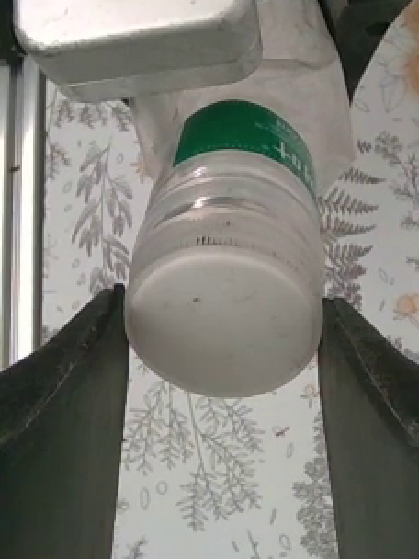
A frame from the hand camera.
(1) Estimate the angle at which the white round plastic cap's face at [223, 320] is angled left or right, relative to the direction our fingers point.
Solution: 2° left
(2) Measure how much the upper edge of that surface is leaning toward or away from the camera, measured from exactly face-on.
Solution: 37° toward
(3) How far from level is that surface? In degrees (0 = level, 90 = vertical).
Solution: 43°
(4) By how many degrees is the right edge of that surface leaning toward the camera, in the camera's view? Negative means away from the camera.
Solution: 3
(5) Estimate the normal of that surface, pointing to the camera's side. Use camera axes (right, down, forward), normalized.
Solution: x=-0.06, y=0.55, z=-0.83
